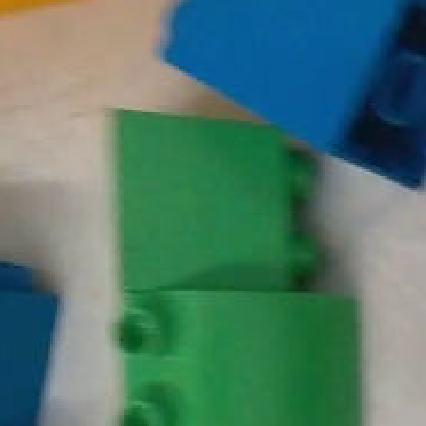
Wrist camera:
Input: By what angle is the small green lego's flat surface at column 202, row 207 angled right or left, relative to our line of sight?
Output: right by 5 degrees
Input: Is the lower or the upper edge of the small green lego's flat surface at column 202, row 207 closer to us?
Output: lower
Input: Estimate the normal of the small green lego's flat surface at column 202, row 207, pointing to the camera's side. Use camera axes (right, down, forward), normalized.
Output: (0.10, -0.17, -0.98)
